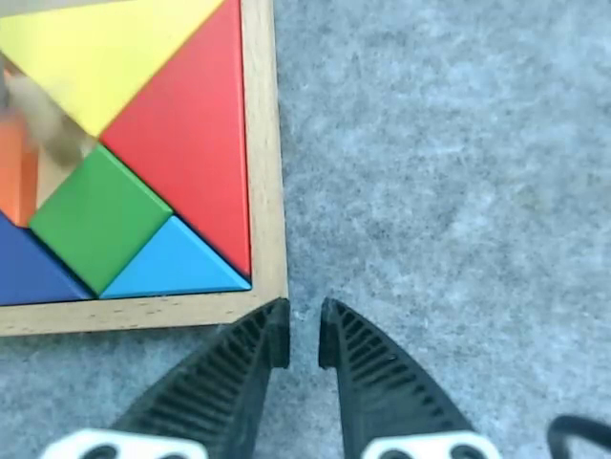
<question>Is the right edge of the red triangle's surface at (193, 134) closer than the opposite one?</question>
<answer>Yes.</answer>
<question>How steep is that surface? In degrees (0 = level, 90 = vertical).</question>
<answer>0 deg.</answer>
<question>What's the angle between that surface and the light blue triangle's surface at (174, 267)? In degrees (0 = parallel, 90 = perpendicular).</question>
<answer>4 deg.</answer>
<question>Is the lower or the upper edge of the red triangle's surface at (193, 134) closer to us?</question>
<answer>Lower.</answer>
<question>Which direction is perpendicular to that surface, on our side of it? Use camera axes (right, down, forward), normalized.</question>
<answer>[-0.12, -0.13, -0.98]</answer>
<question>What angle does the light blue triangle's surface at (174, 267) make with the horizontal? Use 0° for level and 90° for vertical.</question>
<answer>4 deg.</answer>
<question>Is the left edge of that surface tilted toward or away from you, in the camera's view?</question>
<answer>Away.</answer>
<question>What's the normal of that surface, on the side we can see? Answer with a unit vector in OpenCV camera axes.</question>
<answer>[-0.10, -0.06, -0.99]</answer>
